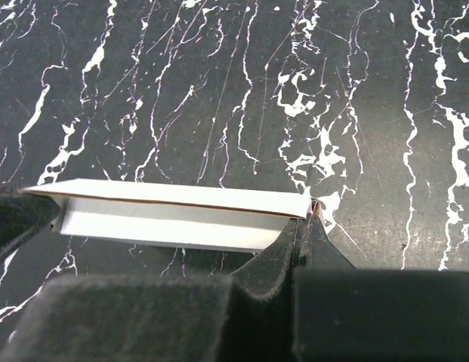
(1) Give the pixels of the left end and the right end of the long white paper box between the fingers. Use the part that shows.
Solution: column 18, row 205 and column 309, row 225
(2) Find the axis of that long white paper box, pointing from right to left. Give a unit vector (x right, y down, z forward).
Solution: x=-0.95, y=-0.06, z=0.31
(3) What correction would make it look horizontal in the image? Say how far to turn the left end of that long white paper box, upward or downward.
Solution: Turn it down by 4°.
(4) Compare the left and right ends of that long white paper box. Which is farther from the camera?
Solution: Left.
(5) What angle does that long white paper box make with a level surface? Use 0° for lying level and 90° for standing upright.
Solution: 2°.
